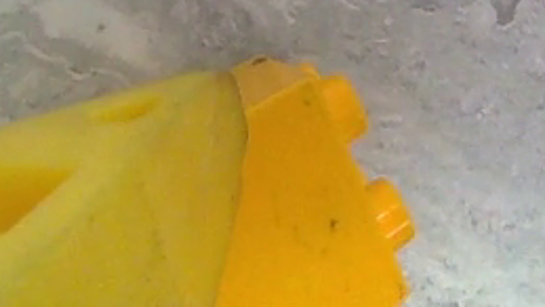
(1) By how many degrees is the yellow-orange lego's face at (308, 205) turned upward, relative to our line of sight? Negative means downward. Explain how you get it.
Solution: Normal (right, down, forward): x=0.17, y=0.16, z=-0.97
Result: -12
